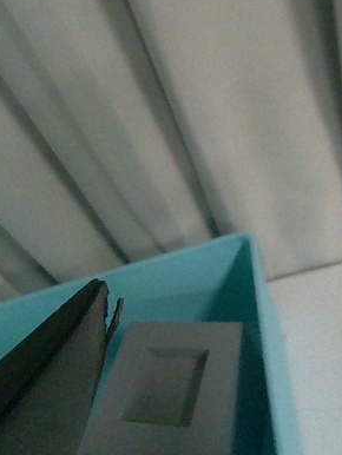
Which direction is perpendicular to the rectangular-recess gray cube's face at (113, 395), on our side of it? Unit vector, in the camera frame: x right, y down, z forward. [-0.39, -0.69, -0.61]
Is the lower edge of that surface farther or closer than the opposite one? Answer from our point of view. closer
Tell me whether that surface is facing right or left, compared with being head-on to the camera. left
